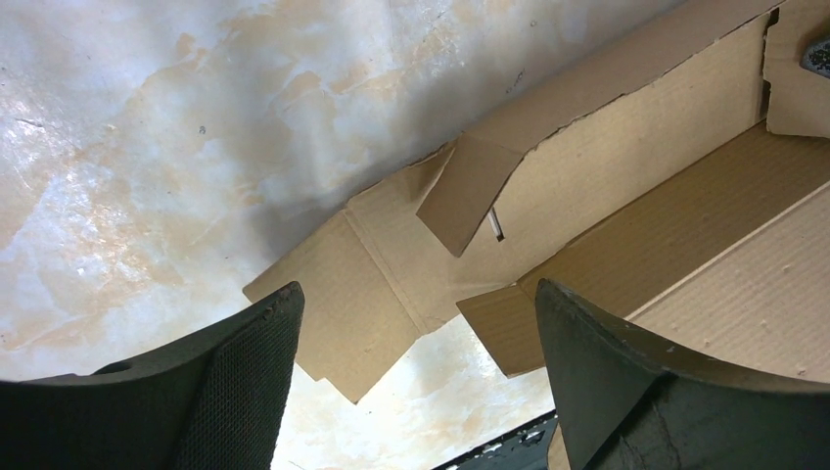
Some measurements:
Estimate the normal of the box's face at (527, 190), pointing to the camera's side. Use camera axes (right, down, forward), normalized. x=0.34, y=0.43, z=-0.84
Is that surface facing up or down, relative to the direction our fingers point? Up
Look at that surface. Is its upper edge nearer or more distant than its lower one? Nearer
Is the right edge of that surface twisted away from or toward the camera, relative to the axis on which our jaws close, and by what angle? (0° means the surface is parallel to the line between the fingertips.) 21 degrees away from the camera
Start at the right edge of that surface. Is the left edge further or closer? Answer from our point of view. Closer
